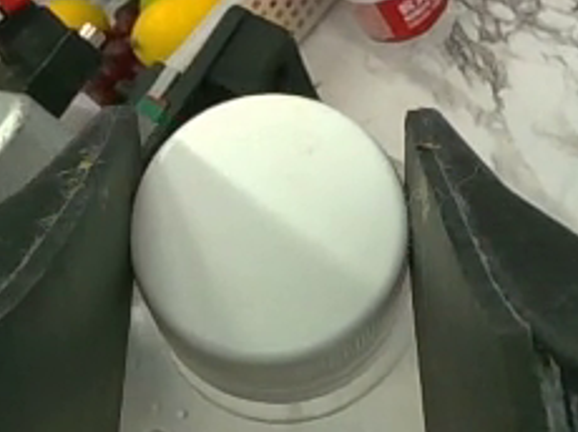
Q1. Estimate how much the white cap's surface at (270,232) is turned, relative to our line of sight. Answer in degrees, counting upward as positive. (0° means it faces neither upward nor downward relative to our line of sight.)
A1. 23

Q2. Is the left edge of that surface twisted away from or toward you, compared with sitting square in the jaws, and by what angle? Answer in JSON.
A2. {"direction": "none", "degrees": 0}

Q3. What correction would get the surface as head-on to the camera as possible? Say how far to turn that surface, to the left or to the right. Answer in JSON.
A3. {"turn": "right", "degrees": 3}

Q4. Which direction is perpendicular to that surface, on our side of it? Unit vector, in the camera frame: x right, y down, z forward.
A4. (-0.04, -0.40, -0.92)

